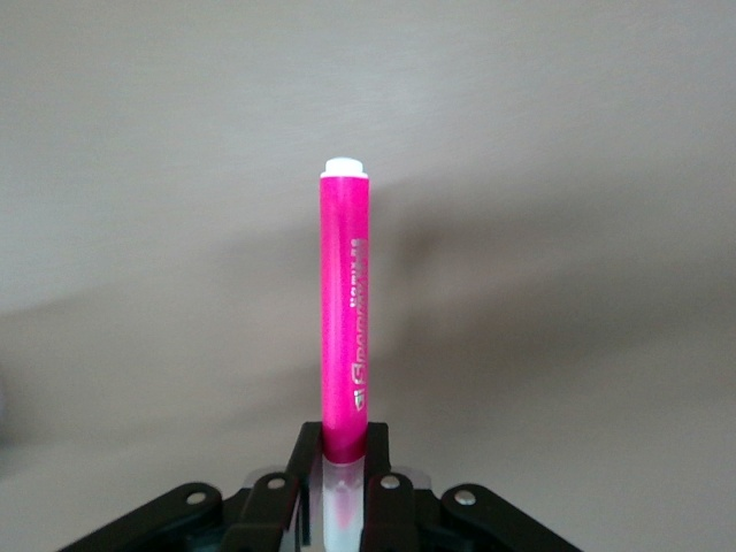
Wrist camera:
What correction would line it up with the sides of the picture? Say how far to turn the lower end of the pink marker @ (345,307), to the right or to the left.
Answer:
0°
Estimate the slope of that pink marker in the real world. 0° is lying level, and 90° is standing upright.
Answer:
5°
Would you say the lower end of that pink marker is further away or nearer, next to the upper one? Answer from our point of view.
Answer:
further away
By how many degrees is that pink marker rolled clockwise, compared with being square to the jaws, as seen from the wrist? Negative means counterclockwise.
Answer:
2
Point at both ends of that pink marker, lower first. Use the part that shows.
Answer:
(344,462) and (346,158)
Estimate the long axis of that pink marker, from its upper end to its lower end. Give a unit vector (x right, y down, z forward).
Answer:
x=-0.01, y=0.99, z=0.16
